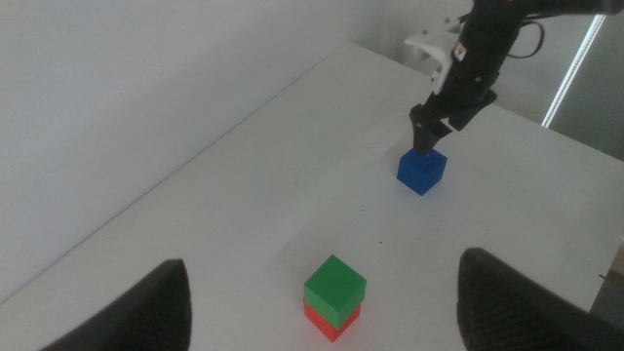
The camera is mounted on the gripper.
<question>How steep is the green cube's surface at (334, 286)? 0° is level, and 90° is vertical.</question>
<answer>2 deg</answer>
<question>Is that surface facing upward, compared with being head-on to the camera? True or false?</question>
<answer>true</answer>
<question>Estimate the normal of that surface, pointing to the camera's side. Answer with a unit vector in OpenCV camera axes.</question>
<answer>x=-0.08, y=-0.62, z=-0.78</answer>
